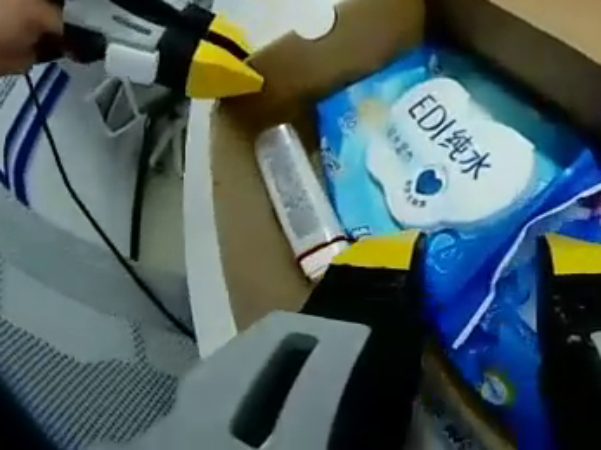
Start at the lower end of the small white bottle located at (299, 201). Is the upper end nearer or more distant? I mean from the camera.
More distant
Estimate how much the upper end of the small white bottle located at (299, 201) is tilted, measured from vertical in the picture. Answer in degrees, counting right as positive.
-22
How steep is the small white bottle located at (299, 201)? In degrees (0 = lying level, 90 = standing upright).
10 deg
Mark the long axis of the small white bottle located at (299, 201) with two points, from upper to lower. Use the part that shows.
(272, 127) and (331, 273)
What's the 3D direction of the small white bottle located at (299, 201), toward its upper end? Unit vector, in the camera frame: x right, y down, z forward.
(-0.32, -0.82, 0.47)
